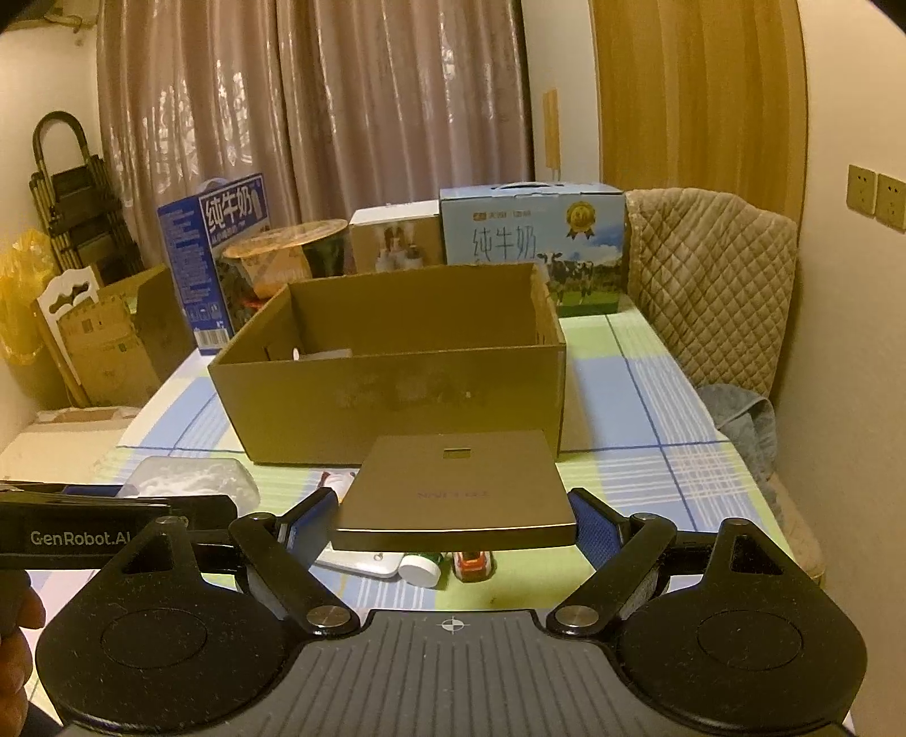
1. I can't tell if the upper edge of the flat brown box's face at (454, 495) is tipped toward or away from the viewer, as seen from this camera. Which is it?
Away
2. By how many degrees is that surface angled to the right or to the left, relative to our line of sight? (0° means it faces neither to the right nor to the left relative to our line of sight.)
Left by 4 degrees
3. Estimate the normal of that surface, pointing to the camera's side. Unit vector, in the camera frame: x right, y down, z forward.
(-0.04, -0.96, -0.27)
